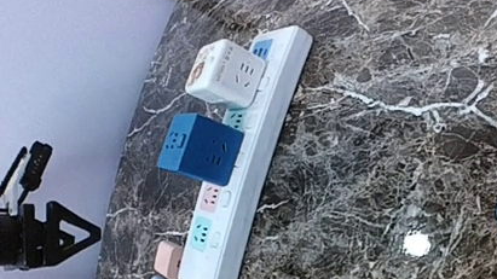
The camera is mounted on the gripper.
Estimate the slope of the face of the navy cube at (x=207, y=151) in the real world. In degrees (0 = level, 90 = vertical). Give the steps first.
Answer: Normal (right, down, forward): x=0.54, y=0.04, z=-0.84
Up: x=-0.77, y=-0.34, z=-0.54
Result: 89 degrees
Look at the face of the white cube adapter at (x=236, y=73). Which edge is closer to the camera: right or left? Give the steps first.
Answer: Normal (right, down, forward): x=0.56, y=0.03, z=-0.83
Result: the left edge
